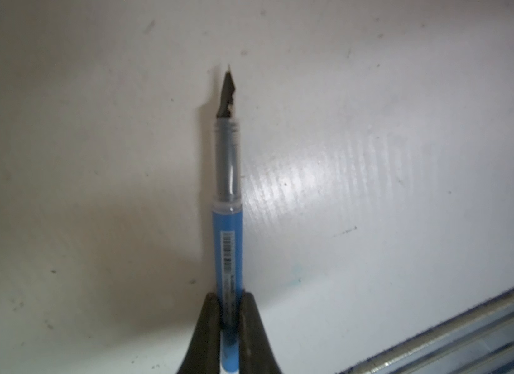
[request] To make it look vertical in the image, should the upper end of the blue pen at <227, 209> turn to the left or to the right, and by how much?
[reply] turn it 1 degree to the right
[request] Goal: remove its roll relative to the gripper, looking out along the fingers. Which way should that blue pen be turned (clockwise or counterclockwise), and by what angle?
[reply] turn it 1 degree clockwise
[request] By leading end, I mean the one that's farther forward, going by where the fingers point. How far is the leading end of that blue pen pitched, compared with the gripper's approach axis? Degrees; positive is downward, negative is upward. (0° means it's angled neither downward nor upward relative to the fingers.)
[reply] -74
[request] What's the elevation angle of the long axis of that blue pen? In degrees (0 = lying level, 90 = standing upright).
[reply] 7 degrees
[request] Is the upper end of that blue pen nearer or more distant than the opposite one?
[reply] nearer
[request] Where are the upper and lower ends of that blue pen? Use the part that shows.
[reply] <225, 66> and <230, 372>
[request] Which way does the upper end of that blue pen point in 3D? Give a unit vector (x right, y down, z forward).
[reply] [0.01, -0.98, -0.18]
